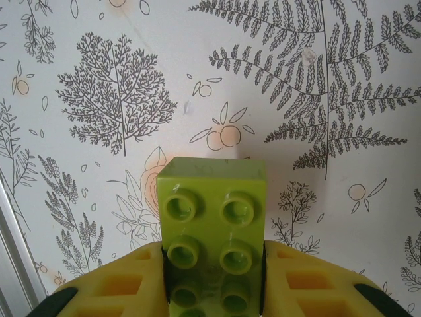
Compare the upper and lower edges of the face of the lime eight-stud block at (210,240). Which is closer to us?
The upper edge

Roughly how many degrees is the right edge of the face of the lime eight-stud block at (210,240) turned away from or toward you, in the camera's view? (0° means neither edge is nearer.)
5 degrees toward me

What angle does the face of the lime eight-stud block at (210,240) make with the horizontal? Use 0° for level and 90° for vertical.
7 degrees

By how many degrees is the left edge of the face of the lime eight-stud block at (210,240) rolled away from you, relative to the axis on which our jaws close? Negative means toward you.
5

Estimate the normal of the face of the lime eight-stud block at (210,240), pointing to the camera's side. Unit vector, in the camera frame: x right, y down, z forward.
[-0.08, 0.25, -0.96]

